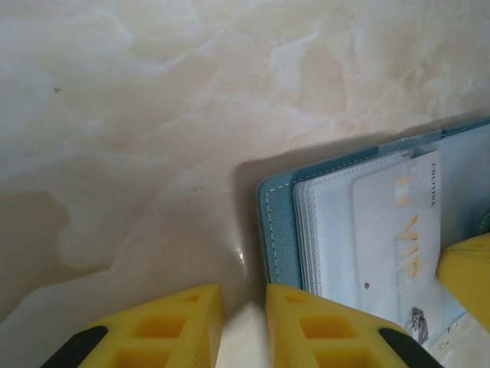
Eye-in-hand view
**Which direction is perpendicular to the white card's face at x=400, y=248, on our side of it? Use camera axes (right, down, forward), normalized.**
x=0.54, y=0.08, z=-0.84

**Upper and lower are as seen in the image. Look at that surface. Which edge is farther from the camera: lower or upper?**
The lower edge.

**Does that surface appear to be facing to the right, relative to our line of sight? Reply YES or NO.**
YES

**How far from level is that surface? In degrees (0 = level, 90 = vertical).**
4°.

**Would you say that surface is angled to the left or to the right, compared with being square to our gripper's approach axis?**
To the right.

